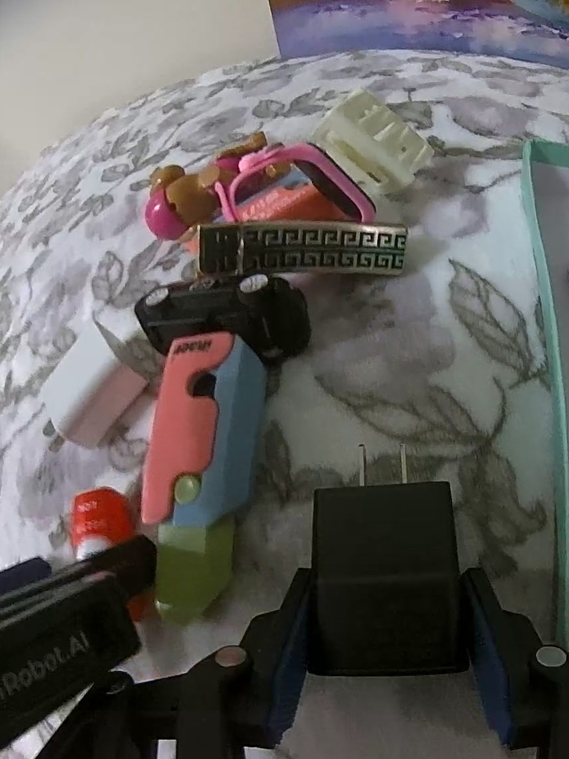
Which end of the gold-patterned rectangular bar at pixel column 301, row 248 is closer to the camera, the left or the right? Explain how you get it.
Ends: right column 405, row 253; left column 197, row 252
Axis, left to right (right, down, forward): x=0.98, y=-0.08, z=0.16
Result: Left
